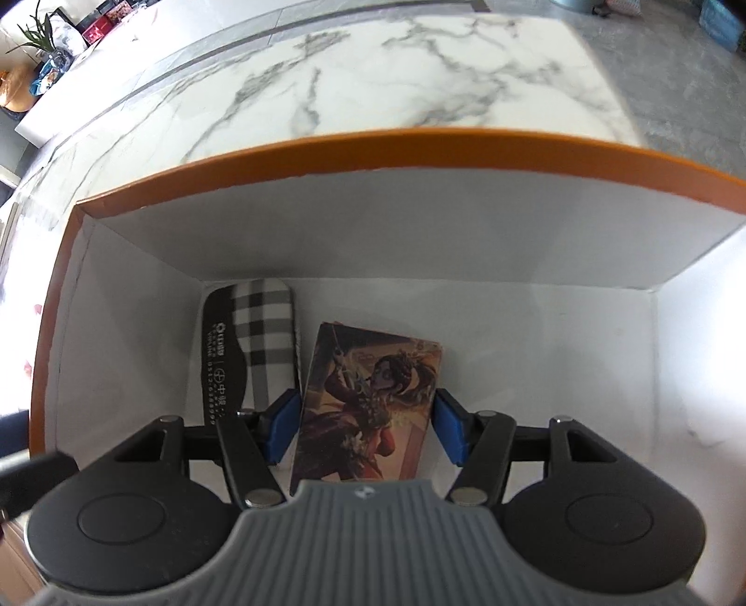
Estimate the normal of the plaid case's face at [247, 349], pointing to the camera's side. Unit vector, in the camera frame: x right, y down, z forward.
[-0.21, -0.27, -0.94]
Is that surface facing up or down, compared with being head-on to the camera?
up
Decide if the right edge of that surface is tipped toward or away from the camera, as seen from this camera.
toward the camera
